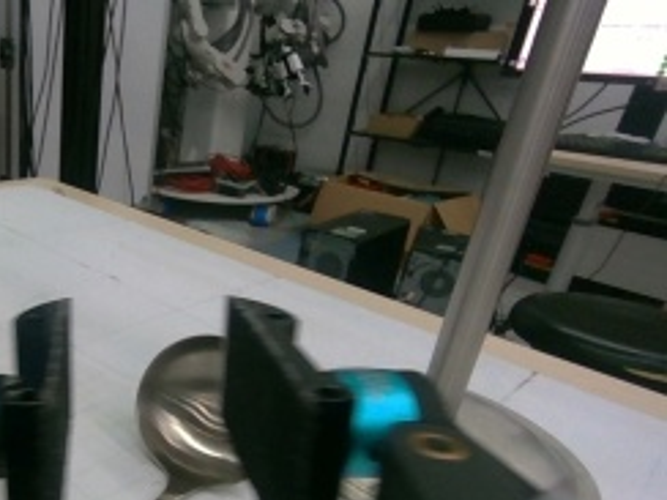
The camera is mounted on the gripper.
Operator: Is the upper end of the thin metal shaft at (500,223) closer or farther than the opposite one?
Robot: Closer
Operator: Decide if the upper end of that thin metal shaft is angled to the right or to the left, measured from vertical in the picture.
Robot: Right
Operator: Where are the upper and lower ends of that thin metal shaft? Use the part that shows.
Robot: (577,0) and (439,407)
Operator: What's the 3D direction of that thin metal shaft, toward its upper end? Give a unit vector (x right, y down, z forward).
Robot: x=0.18, y=-0.95, z=-0.25
